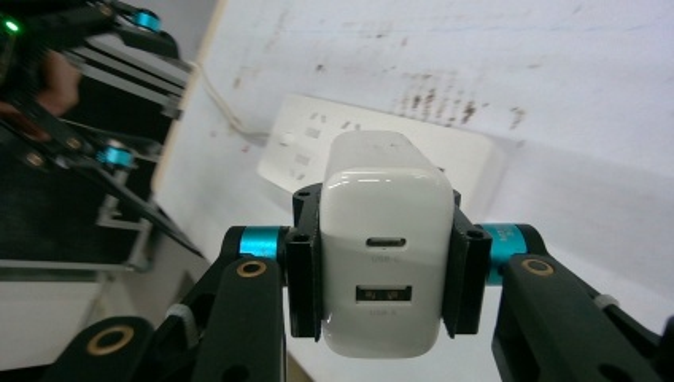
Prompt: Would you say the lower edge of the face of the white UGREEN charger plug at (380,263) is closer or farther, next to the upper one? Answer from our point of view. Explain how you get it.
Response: Normal (right, down, forward): [-0.02, 0.29, -0.96]
Result: farther

